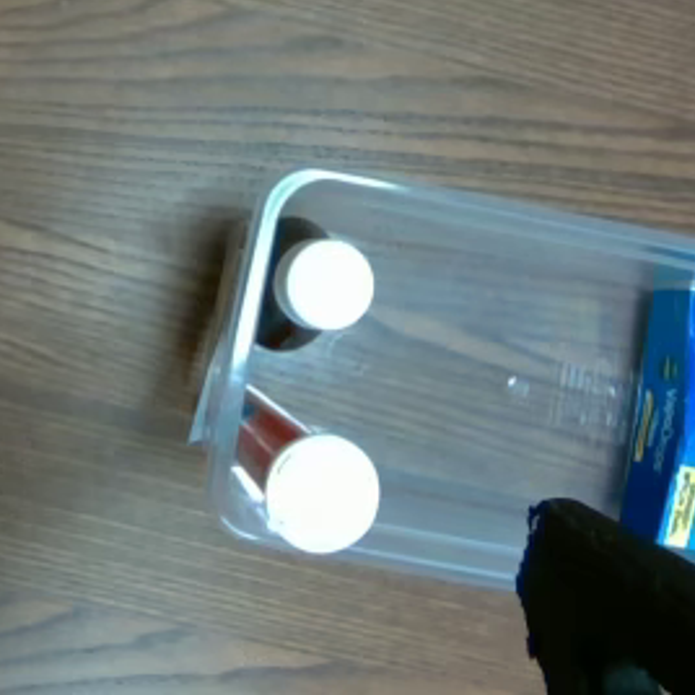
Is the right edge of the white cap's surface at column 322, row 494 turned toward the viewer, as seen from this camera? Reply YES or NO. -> NO
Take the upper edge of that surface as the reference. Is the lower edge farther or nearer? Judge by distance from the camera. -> farther
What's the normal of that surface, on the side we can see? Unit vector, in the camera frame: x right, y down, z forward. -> x=0.32, y=0.09, z=-0.94
